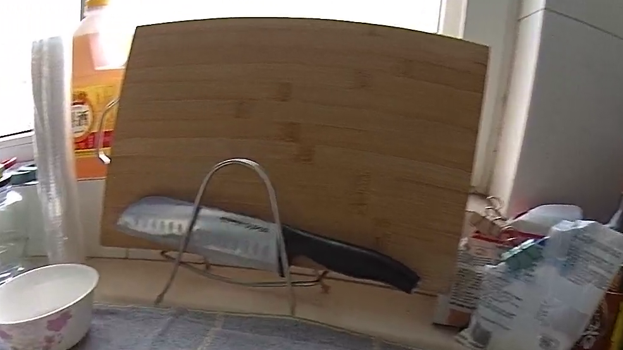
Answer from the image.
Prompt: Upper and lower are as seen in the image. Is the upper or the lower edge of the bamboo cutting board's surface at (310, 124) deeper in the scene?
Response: Upper

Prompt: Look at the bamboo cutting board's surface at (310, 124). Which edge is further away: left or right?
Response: Left

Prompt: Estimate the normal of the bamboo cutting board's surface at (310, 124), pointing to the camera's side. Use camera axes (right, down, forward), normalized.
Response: [-0.15, -0.14, -0.98]

